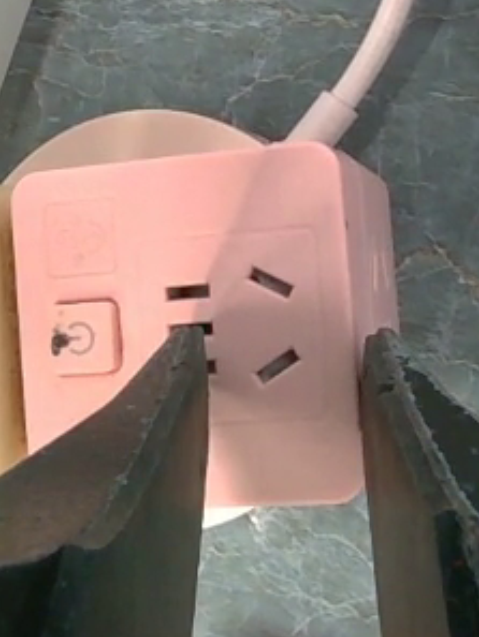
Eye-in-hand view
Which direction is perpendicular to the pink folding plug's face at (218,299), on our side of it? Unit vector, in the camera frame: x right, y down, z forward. (-0.20, 0.02, -0.98)
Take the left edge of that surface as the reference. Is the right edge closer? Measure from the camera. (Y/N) Y
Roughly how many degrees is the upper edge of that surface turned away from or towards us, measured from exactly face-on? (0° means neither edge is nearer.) 0°
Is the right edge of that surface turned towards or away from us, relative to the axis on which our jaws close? towards
